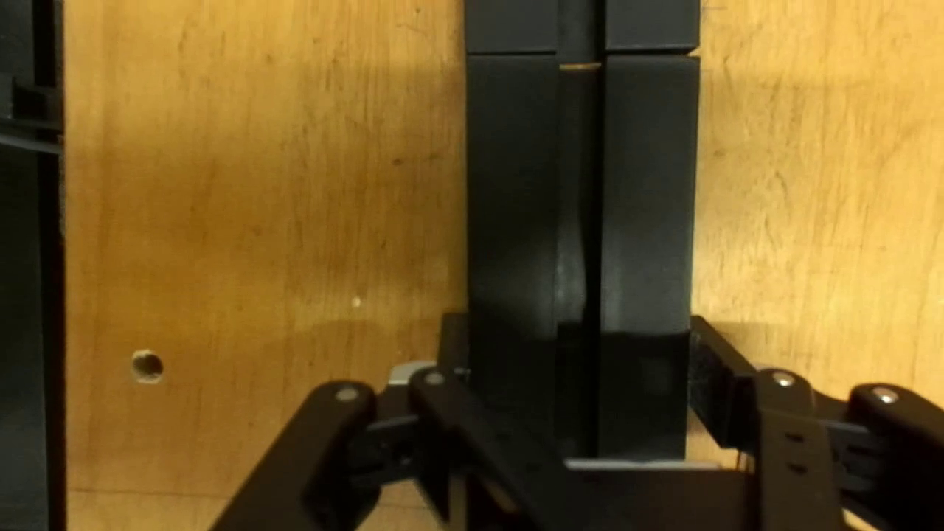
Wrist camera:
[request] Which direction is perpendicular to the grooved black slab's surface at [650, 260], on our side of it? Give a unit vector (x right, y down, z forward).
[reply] [-0.02, 0.10, -0.99]
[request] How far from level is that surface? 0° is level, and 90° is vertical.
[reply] 2°
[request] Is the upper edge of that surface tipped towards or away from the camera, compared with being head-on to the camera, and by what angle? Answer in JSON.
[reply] {"direction": "towards", "degrees": 6}
